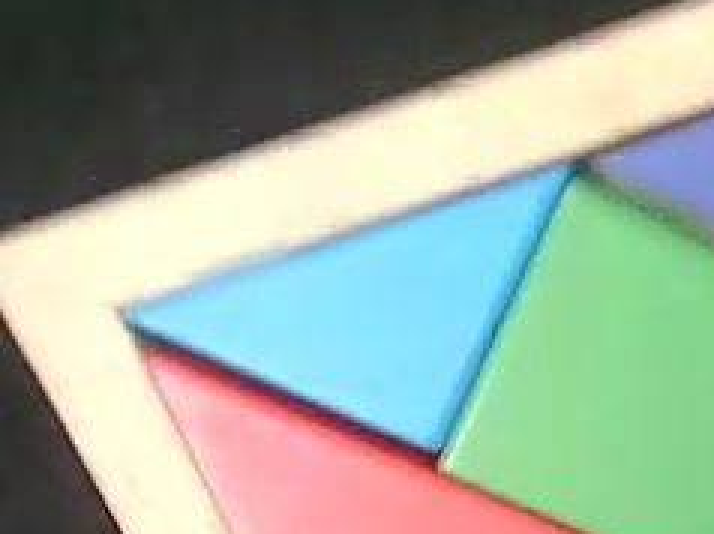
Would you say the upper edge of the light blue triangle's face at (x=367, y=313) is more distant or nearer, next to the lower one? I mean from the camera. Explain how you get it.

Normal (right, down, forward): [-0.31, 0.16, -0.94]
Result: Nearer.

